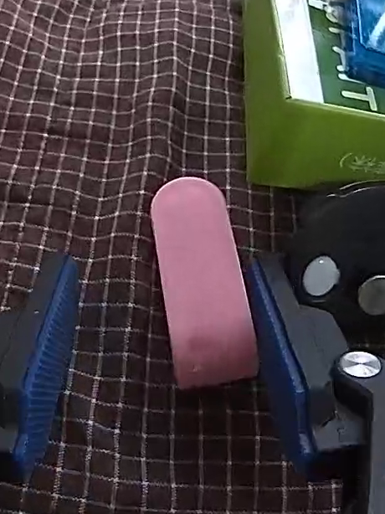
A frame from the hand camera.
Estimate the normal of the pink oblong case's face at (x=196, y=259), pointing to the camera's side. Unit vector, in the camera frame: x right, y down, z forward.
(-0.02, -0.41, -0.91)
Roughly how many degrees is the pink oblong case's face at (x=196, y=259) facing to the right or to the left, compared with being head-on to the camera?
1° to the left
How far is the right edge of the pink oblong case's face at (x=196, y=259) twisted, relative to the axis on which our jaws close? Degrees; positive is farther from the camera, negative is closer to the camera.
-5
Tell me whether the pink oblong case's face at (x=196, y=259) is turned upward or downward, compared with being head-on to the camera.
upward
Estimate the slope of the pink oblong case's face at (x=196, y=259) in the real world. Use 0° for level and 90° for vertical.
9°
